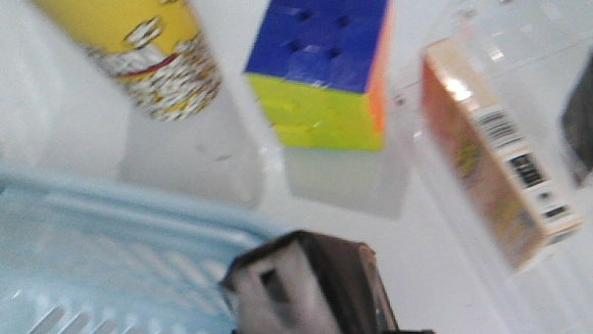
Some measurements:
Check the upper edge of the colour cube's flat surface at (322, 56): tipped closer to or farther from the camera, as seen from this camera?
farther from the camera
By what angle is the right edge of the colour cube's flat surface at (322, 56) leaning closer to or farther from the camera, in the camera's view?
4° closer to the camera
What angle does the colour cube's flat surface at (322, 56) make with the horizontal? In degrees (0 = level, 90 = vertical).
2°
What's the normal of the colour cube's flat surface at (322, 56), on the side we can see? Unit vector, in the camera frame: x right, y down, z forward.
[-0.10, -0.49, -0.87]
